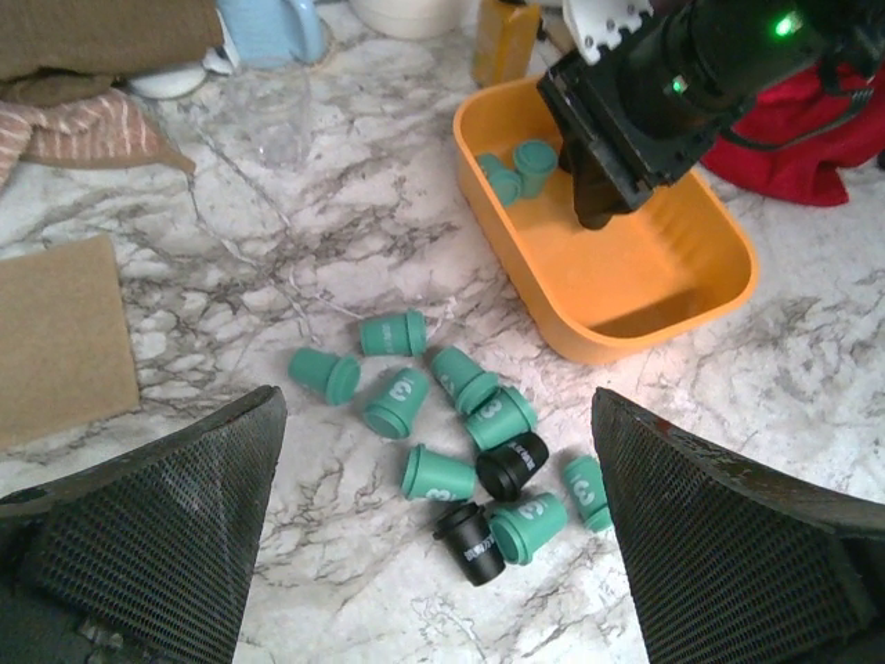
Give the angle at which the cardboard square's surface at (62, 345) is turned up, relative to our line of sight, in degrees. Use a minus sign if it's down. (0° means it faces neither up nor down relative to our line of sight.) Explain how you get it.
Normal (right, down, forward): (0.05, -0.45, -0.89)
Result: 29
